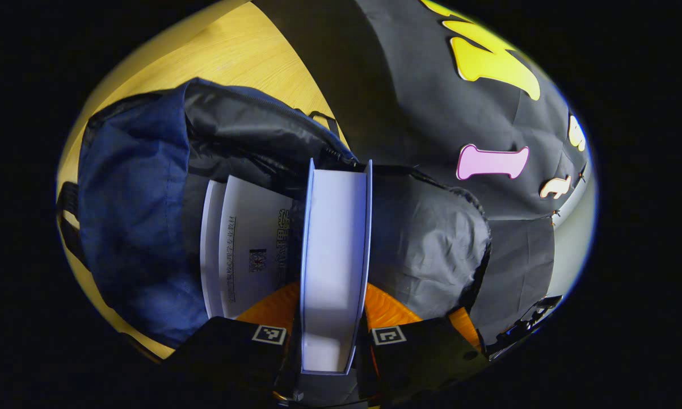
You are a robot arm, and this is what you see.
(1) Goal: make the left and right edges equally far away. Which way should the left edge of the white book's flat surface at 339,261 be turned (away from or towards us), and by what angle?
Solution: Turn it away from us by 1 deg.
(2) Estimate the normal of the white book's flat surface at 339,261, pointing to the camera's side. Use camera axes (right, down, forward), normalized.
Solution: (0.03, -0.18, -0.98)
